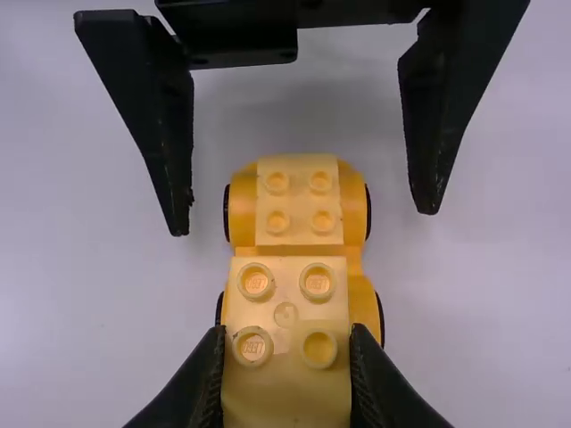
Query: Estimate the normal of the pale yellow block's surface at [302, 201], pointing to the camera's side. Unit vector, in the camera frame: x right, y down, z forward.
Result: [0.01, -0.41, -0.91]
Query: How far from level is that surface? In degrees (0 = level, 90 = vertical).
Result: 1°.
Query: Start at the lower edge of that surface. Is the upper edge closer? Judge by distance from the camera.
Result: No.
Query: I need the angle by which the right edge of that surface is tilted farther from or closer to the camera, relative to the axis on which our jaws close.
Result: Farther by 2°.
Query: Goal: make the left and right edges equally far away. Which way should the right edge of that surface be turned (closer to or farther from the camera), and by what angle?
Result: Turn it closer to the camera by 3°.
